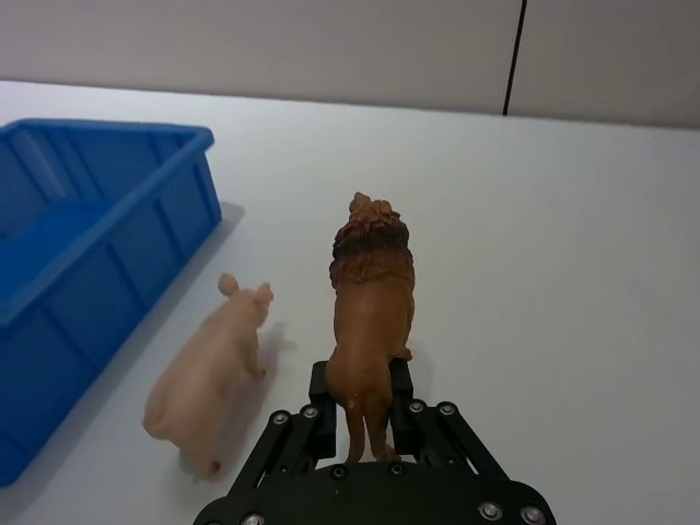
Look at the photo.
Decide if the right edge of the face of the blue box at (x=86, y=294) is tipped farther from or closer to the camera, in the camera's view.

farther

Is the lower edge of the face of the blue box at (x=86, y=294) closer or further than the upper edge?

further

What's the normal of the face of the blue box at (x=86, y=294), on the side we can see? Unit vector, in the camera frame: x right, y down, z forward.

[0.97, 0.18, -0.15]

